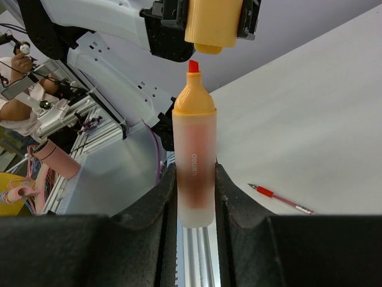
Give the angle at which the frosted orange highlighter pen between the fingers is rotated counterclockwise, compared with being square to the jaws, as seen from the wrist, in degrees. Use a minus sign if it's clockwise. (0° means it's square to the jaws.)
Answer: 0
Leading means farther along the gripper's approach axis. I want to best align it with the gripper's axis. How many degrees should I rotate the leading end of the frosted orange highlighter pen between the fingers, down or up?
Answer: Turn it down by 59 degrees.
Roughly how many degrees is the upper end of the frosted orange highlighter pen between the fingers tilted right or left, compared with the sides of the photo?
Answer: Left by 1 degree.
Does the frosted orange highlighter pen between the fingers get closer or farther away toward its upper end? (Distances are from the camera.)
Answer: Closer.
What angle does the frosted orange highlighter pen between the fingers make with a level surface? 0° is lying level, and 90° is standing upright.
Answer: 55 degrees.
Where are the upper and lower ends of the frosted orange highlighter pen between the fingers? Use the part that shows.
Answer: (193, 60) and (196, 227)
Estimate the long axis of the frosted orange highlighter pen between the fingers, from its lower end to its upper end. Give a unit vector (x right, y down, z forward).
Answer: [-0.02, -0.94, -0.35]
